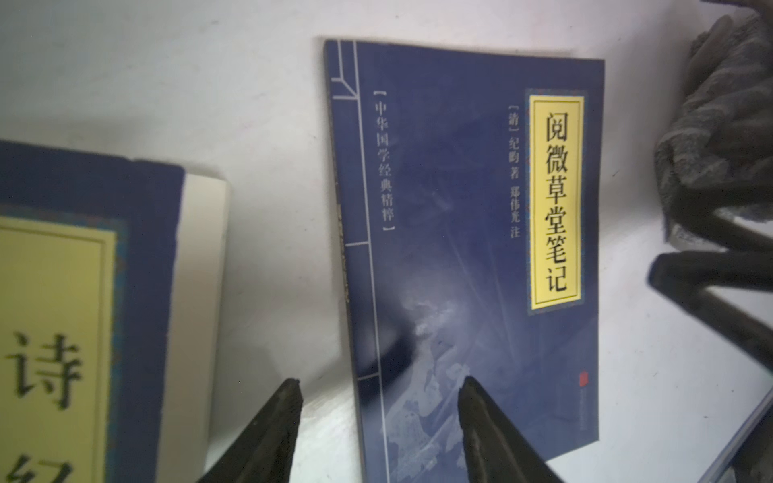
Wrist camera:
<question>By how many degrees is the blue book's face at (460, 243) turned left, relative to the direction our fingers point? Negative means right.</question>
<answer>-18</answer>
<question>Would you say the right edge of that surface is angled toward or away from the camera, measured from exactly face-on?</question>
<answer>Away.</answer>
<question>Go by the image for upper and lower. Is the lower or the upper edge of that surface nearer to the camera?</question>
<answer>Upper.</answer>
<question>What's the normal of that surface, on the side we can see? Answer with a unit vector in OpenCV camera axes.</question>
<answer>(0.31, 0.11, -0.94)</answer>
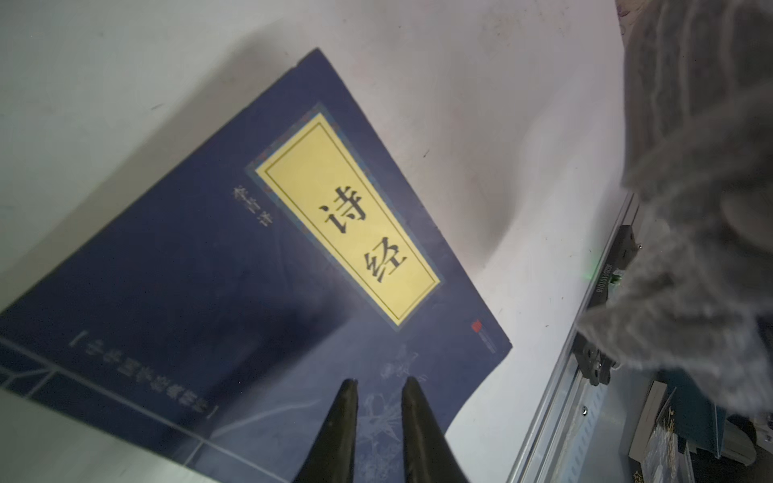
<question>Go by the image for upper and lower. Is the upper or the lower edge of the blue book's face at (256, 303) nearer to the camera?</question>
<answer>Upper.</answer>
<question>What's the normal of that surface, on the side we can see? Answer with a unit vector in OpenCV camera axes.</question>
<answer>(0.42, 0.22, -0.88)</answer>
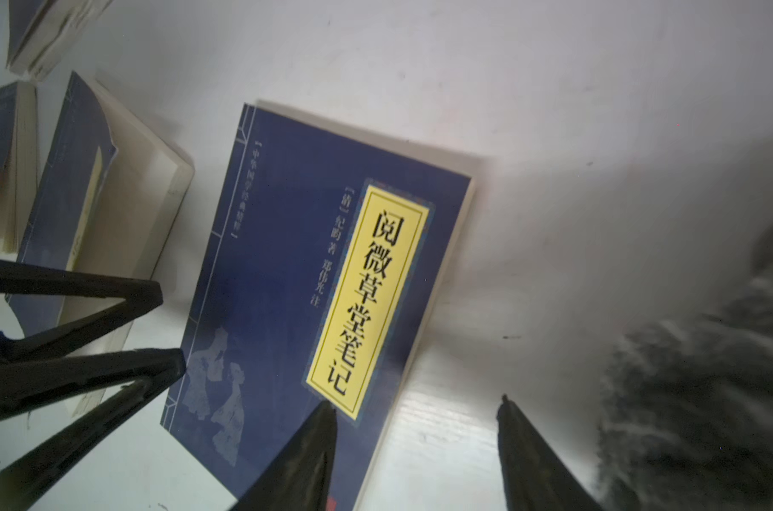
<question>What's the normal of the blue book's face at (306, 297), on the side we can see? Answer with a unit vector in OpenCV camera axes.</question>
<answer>(-0.38, 0.03, -0.93)</answer>
